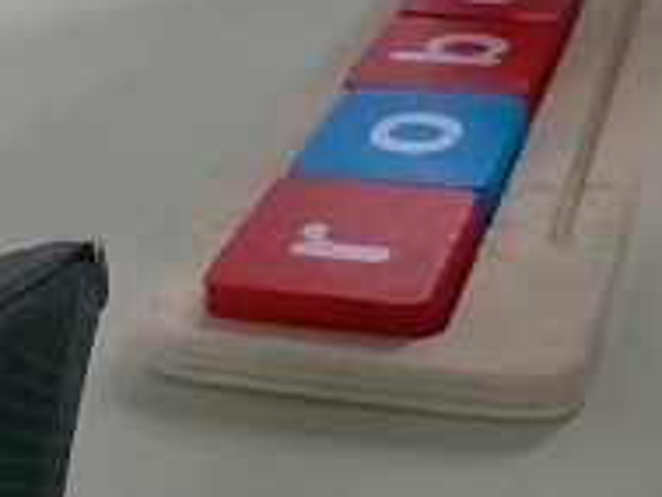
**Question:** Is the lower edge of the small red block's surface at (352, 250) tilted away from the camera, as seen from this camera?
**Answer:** Nope.

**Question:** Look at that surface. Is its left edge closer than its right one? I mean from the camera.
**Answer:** Nope.

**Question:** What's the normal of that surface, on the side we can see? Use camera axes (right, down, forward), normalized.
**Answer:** (-0.11, -0.84, -0.53)

